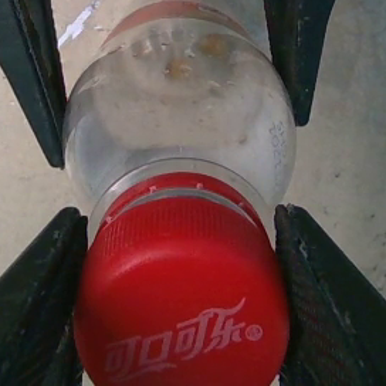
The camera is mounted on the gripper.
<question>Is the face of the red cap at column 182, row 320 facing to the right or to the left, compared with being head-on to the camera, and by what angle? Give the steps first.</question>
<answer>Normal (right, down, forward): [0.05, 0.47, -0.88]
Result: 2° to the right</answer>
